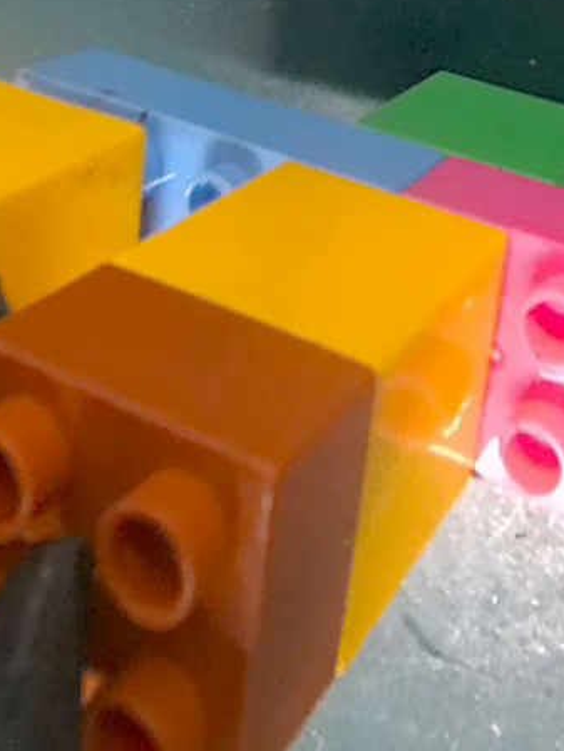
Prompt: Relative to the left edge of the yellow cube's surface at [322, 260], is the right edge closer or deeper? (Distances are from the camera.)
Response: deeper

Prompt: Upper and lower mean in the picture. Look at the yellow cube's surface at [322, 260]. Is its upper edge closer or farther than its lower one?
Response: farther

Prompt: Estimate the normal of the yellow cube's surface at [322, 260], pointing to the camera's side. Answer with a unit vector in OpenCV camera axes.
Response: [0.12, -0.83, -0.55]

